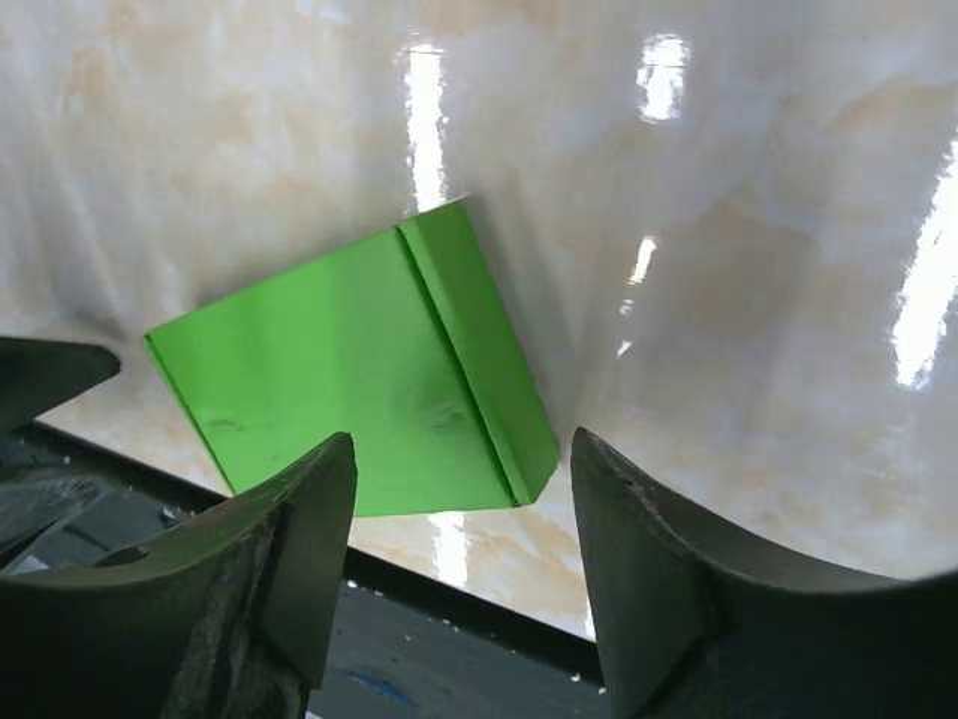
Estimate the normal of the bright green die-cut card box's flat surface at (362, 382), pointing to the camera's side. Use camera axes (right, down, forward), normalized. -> (-0.43, 0.41, -0.80)
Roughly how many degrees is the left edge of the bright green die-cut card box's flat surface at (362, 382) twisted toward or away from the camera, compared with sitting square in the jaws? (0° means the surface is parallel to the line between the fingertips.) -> 26 degrees away
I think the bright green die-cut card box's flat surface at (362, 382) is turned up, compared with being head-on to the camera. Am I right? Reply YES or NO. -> NO
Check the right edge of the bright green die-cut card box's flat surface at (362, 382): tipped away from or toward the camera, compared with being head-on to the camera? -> toward
